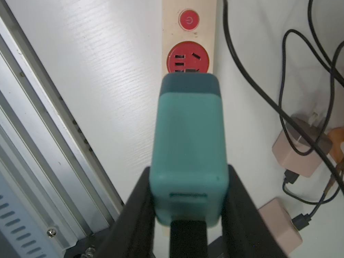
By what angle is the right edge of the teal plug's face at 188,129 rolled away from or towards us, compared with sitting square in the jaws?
away by 1 degree
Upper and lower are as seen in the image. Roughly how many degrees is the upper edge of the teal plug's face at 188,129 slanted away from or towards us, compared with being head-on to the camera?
away by 30 degrees
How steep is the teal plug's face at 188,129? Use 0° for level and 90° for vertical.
63 degrees
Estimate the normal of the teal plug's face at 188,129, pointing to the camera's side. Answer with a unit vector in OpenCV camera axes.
[-0.03, -0.50, -0.87]
